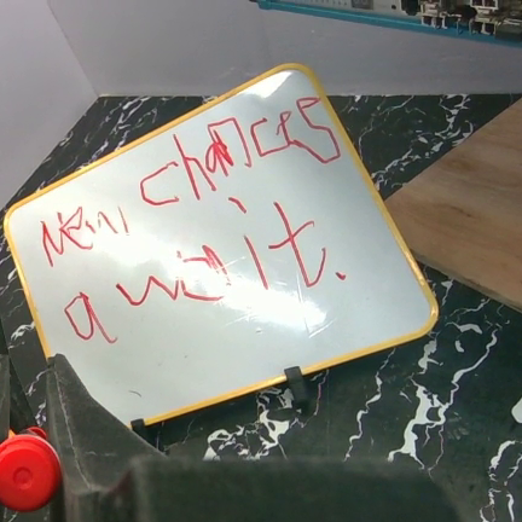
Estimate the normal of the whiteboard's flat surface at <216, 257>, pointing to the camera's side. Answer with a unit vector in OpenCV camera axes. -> x=-0.03, y=-0.16, z=-0.99
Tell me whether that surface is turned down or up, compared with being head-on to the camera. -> Up
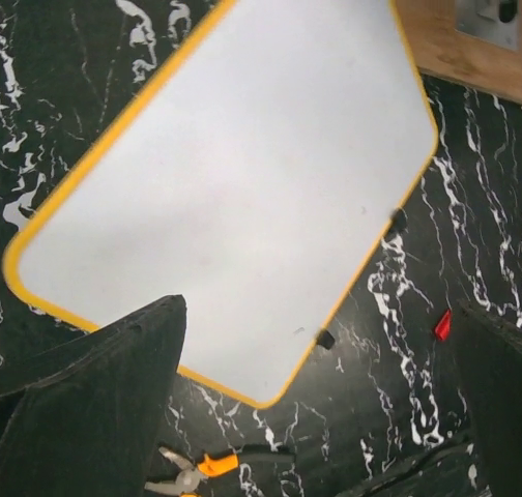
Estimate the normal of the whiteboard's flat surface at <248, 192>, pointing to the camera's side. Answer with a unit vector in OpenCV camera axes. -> x=0.64, y=0.29, z=-0.71
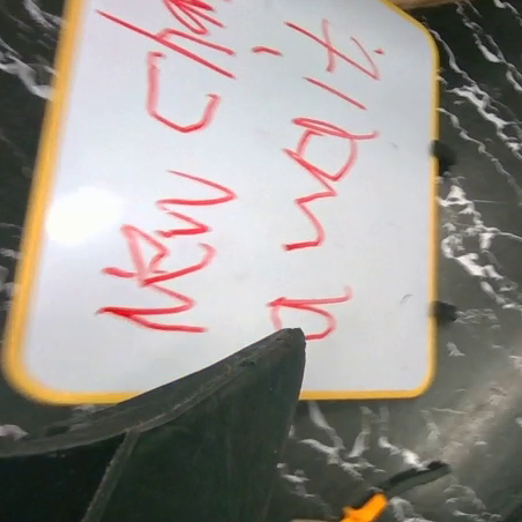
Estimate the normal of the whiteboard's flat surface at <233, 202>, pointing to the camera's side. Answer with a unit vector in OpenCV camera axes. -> x=0.44, y=-0.16, z=-0.88
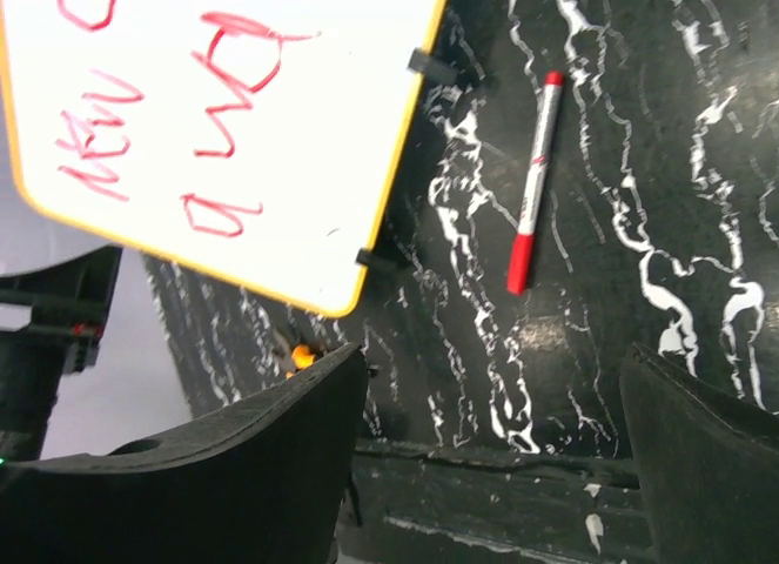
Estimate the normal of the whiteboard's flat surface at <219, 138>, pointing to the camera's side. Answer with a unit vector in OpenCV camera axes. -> x=-0.26, y=0.49, z=-0.83
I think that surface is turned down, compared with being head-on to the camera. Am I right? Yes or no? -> Yes
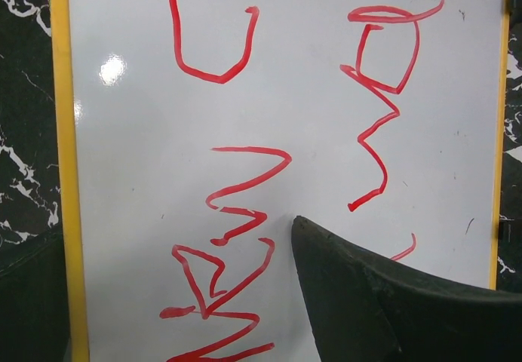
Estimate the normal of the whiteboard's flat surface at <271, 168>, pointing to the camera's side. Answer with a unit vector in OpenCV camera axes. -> x=0.58, y=0.04, z=-0.81
